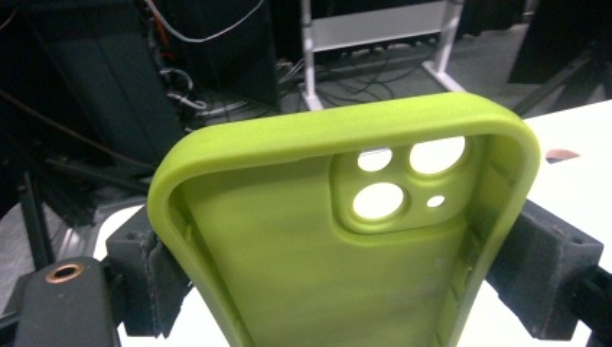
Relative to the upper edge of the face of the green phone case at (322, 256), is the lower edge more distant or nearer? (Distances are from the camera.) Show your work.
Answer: Normal (right, down, forward): [0.05, 0.56, -0.83]
Result: more distant
